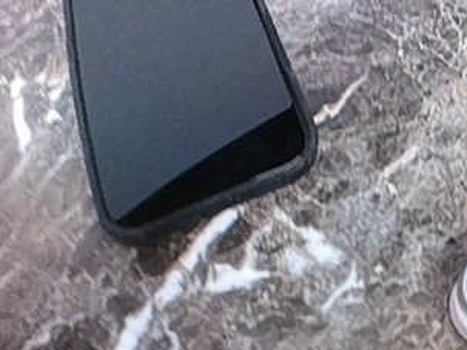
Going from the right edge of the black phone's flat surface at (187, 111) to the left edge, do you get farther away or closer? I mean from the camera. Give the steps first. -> Normal (right, down, forward): x=-0.16, y=-0.44, z=-0.88
Result: farther away
